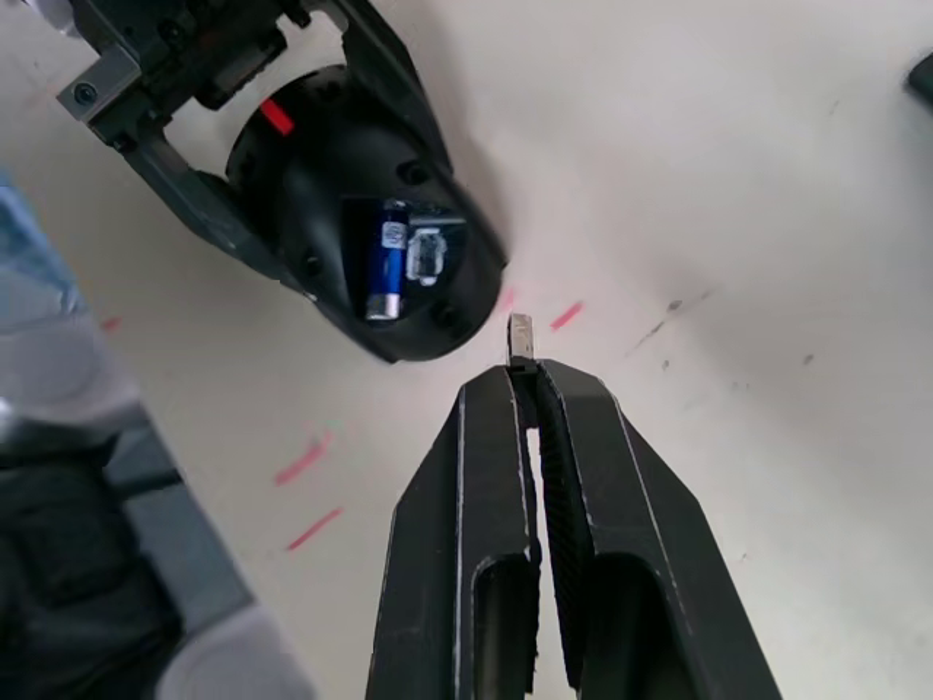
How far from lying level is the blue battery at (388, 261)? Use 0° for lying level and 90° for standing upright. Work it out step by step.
Ends: upper (398, 200); lower (380, 321)
Axis, lower to upper (right, down, forward): (0.16, -0.98, -0.11)
Up: (-0.23, -0.12, -0.97)
Result: 11 deg
